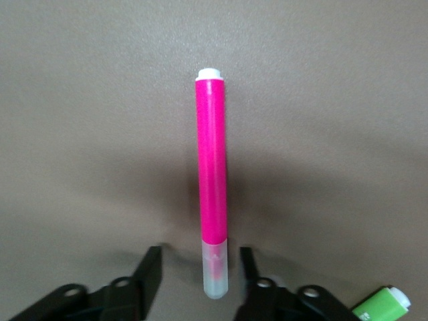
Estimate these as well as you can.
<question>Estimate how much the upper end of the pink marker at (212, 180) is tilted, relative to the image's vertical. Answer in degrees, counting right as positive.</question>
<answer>-2</answer>
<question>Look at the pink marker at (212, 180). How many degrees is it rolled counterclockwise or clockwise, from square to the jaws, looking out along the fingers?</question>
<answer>0°.</answer>
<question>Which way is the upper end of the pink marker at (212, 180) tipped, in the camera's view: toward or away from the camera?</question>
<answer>Toward.</answer>
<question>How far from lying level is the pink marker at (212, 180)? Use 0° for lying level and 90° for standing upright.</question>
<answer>3°.</answer>
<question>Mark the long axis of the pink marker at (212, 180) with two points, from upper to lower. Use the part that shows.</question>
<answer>(209, 68) and (216, 298)</answer>
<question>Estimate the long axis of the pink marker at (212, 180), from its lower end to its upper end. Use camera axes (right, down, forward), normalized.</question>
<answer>(-0.03, -0.98, -0.21)</answer>
